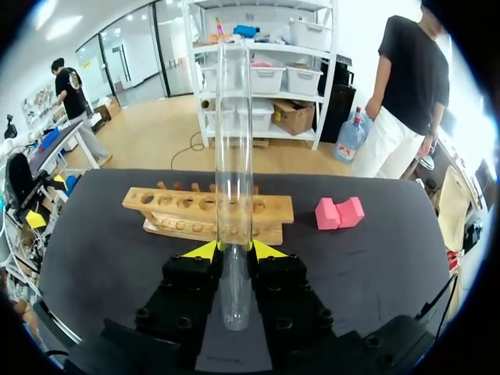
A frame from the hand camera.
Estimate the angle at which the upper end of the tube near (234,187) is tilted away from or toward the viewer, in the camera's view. Toward by 4°.
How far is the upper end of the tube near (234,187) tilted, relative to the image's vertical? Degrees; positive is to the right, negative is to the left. -1
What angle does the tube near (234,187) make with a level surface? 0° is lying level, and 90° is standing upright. 41°.
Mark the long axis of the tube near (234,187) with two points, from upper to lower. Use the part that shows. (233,44) and (237,330)
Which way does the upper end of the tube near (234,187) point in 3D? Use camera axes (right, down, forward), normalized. x=-0.01, y=-1.00, z=-0.03
